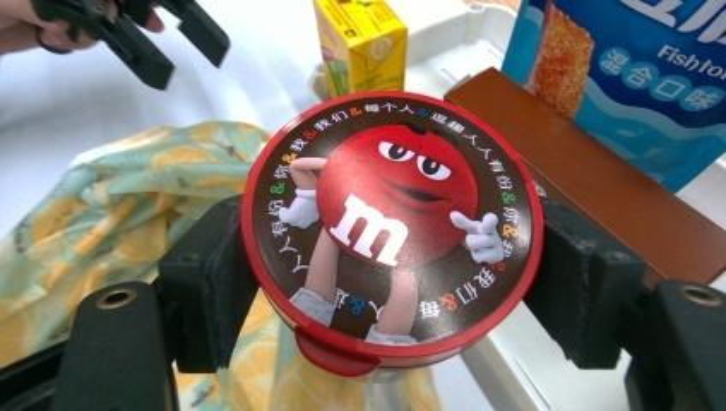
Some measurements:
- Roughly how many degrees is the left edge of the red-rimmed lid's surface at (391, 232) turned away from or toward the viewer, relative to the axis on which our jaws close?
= 0 deg
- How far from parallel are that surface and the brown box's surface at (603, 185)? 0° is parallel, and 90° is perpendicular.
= 7 deg
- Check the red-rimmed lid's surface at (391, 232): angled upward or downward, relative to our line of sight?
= up
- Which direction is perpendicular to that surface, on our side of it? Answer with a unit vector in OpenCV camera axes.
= (0.02, -0.45, -0.89)
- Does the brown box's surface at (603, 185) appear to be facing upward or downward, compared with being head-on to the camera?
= up
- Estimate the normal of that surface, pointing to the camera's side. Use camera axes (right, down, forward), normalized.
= (-0.09, -0.50, -0.86)
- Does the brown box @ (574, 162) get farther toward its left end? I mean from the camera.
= yes
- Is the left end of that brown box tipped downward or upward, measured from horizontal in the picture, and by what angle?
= 38 deg up
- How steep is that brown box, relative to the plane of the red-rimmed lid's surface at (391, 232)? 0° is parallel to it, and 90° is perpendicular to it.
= 6 deg
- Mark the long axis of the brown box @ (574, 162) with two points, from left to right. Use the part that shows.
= (461, 74) and (720, 275)
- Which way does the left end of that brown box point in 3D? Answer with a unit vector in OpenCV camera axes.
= (-0.56, -0.69, 0.46)
